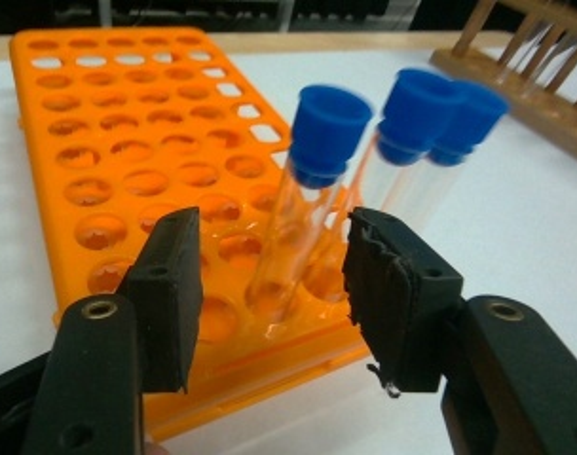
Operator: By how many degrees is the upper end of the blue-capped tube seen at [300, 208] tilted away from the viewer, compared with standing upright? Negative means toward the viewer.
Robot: -1
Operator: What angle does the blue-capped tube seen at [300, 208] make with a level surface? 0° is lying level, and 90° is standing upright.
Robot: 89 deg
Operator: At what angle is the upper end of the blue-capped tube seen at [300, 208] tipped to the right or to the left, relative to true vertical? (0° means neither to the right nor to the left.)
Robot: left by 1 deg
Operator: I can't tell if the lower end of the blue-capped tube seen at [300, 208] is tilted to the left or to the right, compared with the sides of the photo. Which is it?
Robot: left
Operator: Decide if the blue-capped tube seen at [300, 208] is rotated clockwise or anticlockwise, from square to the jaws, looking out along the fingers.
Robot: clockwise
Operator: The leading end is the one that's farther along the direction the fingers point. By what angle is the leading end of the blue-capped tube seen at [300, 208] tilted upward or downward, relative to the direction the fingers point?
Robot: down by 61 deg
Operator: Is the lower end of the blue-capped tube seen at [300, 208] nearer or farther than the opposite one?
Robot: farther
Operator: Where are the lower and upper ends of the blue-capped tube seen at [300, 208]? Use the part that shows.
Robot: [261, 321] and [340, 89]
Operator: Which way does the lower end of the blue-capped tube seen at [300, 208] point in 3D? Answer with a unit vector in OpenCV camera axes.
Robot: [-0.22, 0.69, 0.69]
